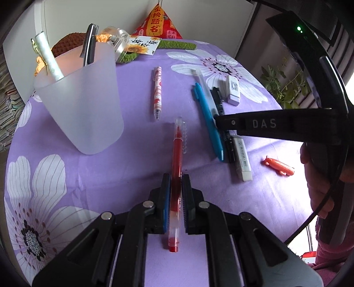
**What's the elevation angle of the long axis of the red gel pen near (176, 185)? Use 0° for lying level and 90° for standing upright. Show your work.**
Ends: lower (172, 252); upper (179, 118)
Axis, upper to lower (right, down, forward): [-0.05, 0.87, -0.50]
Up: [0.16, -0.51, -0.85]
Result: 1 deg

